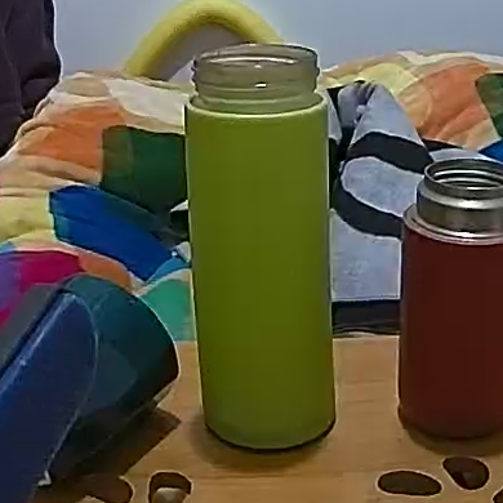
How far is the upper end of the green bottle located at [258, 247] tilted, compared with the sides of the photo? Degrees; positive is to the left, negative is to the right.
1
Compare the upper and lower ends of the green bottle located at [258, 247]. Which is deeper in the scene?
the lower end
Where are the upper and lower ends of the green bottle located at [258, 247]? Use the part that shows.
[257, 45] and [267, 448]
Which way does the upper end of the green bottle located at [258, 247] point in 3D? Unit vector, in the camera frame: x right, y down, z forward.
[-0.02, -0.92, -0.39]
